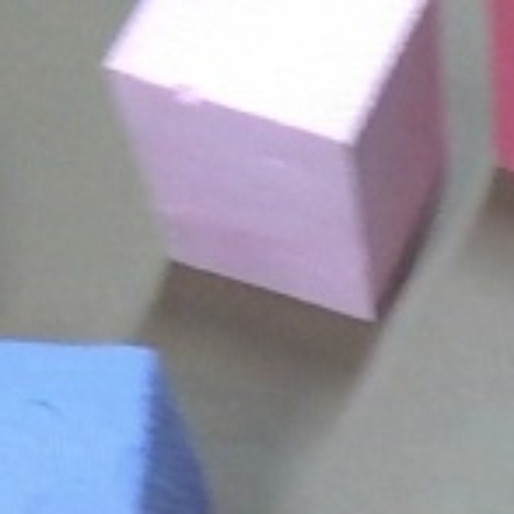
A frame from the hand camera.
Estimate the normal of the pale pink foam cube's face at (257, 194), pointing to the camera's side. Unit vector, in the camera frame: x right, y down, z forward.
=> x=-0.41, y=0.73, z=-0.55
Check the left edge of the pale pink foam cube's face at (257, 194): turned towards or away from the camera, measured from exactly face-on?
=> Away.
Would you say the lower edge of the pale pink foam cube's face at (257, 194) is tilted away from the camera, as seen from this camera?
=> Yes.
